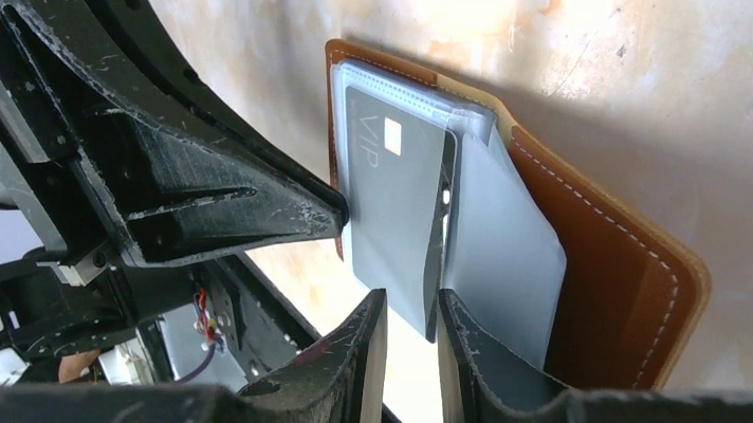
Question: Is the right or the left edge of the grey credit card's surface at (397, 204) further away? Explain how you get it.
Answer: Normal (right, down, forward): (-0.81, 0.30, -0.51)
Result: the left edge

